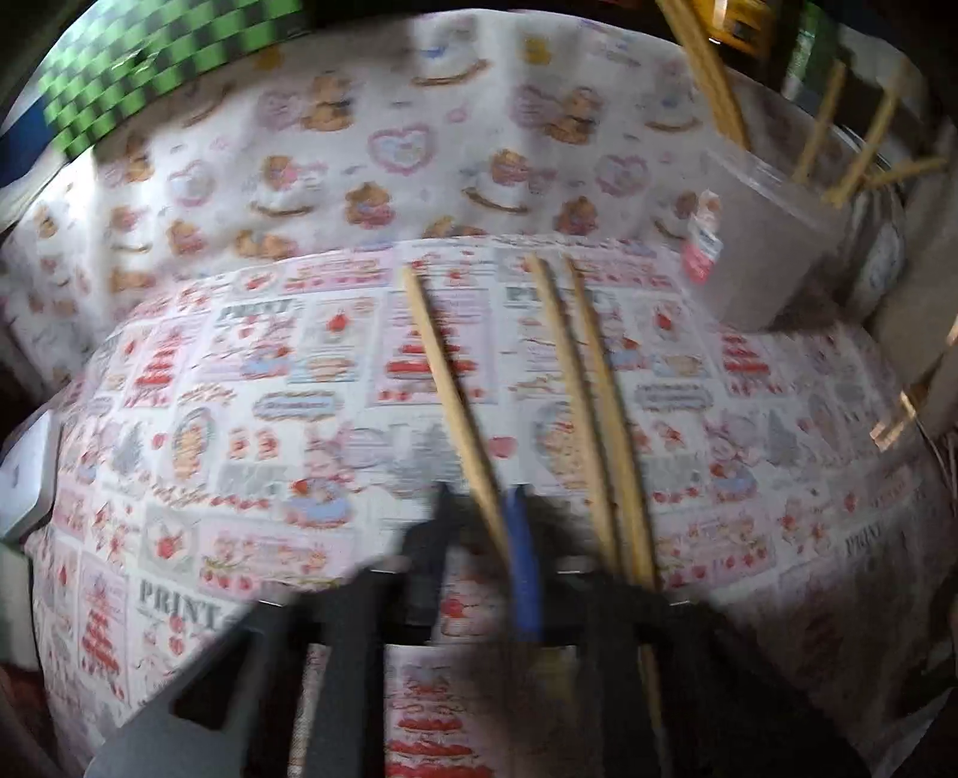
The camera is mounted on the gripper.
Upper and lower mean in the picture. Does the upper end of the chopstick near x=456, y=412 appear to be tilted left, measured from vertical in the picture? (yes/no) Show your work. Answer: Ends: upper x=405, y=264; lower x=509, y=559
Result: yes
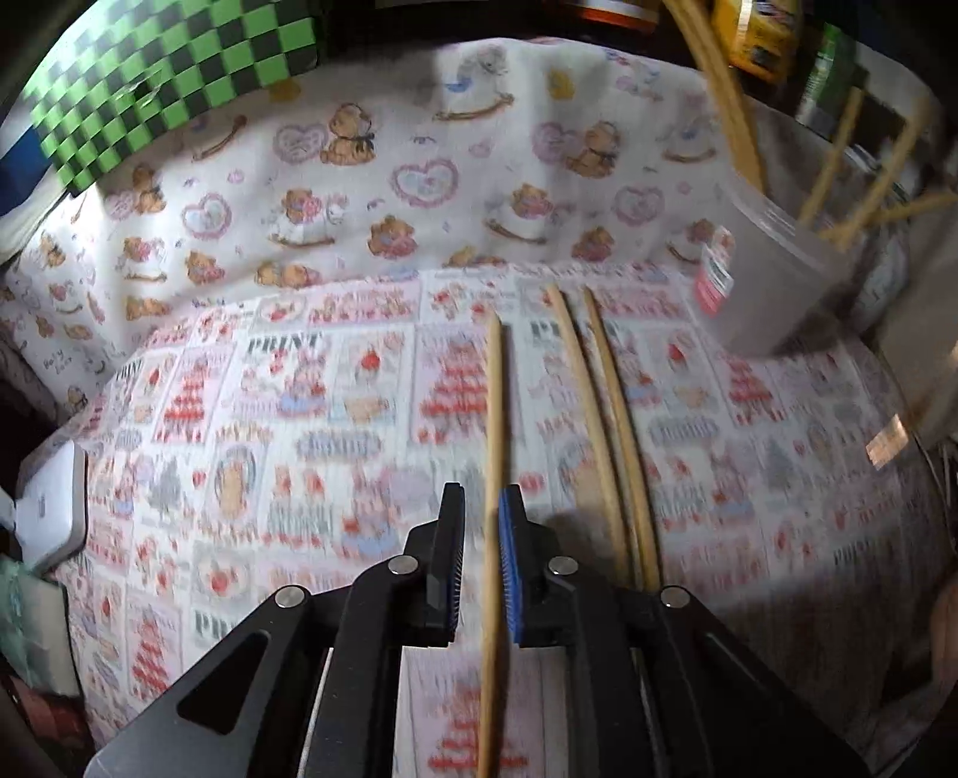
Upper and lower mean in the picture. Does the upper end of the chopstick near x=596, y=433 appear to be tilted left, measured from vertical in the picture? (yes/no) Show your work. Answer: Ends: upper x=553, y=283; lower x=626, y=584
Result: yes
